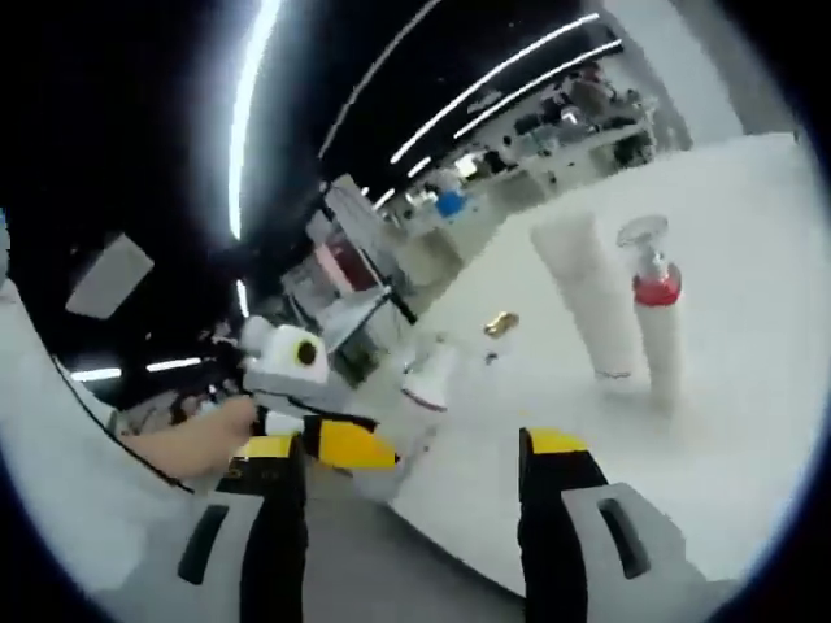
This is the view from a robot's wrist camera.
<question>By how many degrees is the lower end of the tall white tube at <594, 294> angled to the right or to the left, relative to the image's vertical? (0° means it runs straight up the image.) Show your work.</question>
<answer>Ends: lower <624, 378>; upper <552, 215>
Result: To the right by 24 degrees</answer>
